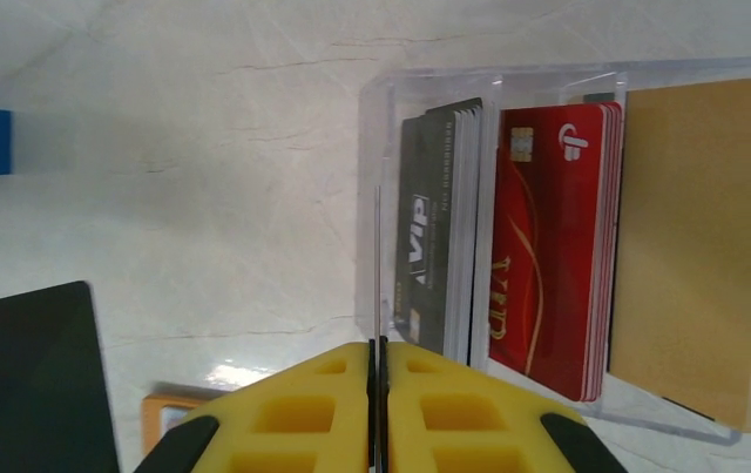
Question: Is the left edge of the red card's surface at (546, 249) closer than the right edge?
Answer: no

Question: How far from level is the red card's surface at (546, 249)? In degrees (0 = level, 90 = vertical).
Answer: 46 degrees

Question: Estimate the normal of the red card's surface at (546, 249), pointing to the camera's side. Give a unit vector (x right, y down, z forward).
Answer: x=-0.82, y=0.09, z=-0.57

